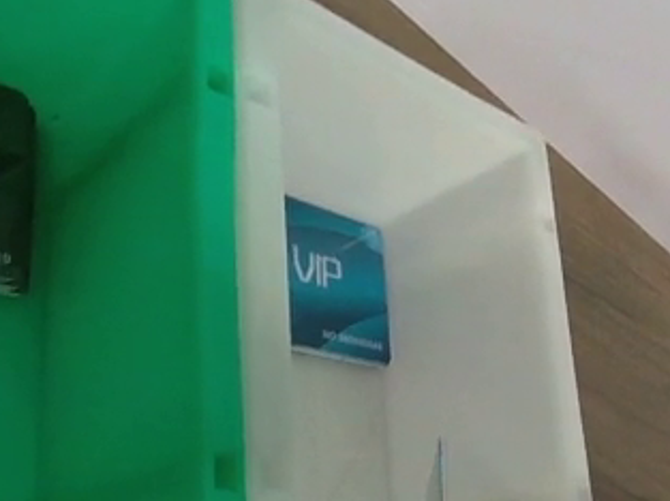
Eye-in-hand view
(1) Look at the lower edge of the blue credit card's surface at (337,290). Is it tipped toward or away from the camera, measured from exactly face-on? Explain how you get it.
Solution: Normal (right, down, forward): [0.65, -0.30, -0.69]
Result: toward
